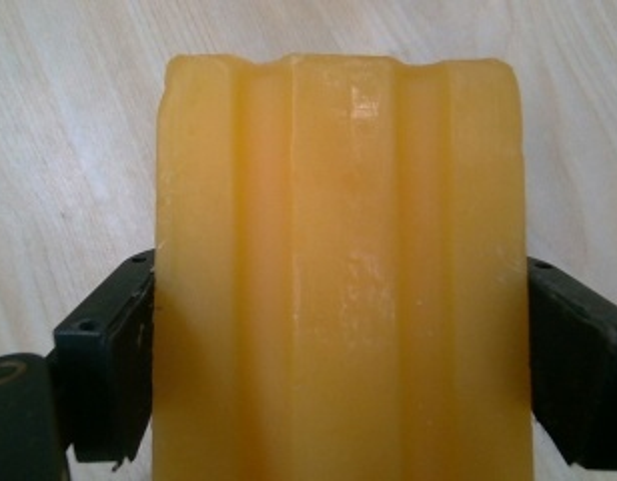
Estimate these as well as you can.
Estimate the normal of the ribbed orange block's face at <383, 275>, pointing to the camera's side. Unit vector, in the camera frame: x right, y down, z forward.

[0.13, -0.05, -0.99]

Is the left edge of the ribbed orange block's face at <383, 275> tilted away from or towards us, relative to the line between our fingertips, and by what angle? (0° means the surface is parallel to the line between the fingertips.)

Towards by 5°

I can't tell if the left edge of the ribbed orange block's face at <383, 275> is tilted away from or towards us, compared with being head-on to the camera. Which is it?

Towards

